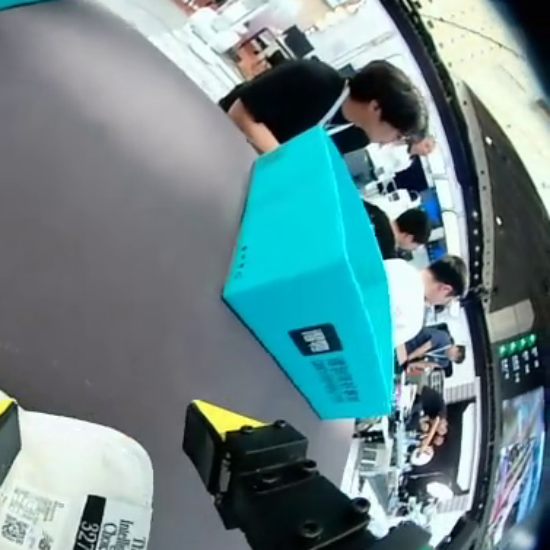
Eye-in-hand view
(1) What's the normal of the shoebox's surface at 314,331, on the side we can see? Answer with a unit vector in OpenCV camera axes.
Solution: x=-0.11, y=0.72, z=-0.69
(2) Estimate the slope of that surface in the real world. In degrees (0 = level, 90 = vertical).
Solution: 88 deg
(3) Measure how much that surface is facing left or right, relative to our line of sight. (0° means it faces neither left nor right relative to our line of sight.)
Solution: Left by 7 deg
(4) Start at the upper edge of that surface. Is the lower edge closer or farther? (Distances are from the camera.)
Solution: Farther
